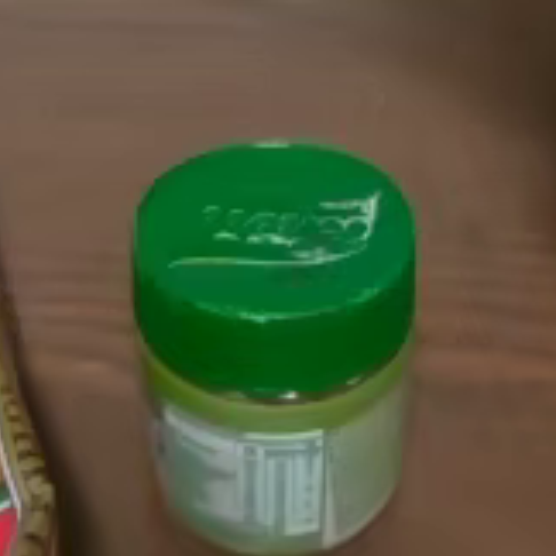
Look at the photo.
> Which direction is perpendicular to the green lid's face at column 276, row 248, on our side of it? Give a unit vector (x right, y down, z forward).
x=0.02, y=-0.68, z=-0.73
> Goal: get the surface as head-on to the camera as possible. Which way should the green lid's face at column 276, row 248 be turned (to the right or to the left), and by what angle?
turn it left by 2 deg
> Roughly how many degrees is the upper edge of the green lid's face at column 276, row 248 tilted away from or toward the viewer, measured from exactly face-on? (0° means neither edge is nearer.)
away by 44 deg
